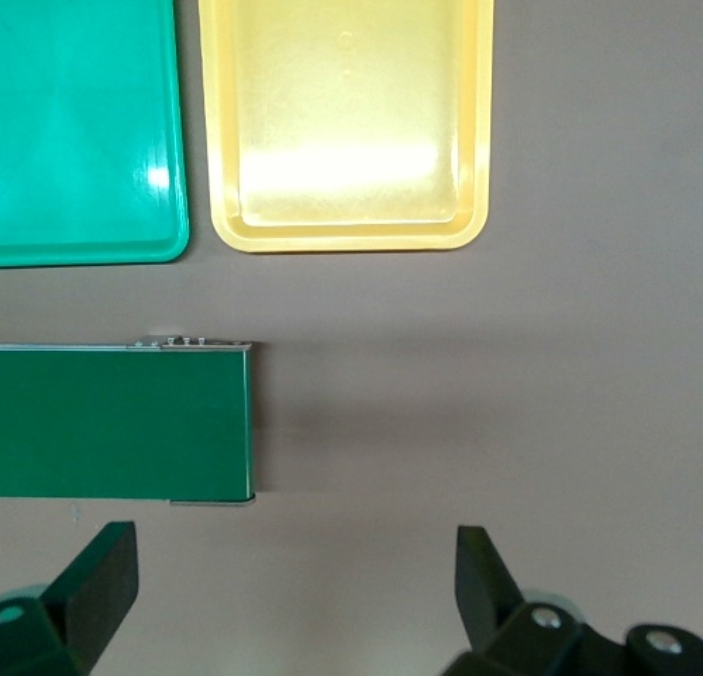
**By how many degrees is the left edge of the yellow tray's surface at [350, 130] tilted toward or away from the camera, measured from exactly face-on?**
0 degrees.

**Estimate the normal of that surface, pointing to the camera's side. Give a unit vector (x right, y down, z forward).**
x=0.00, y=0.19, z=-0.98

